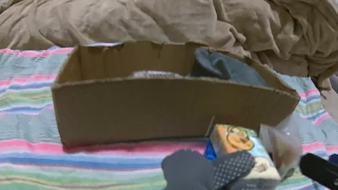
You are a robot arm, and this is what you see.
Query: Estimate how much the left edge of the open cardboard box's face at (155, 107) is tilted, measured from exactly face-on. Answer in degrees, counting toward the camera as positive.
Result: 11
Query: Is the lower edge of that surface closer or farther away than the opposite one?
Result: Farther away.
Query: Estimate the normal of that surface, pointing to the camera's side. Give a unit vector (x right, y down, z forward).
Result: (0.20, 0.55, -0.81)
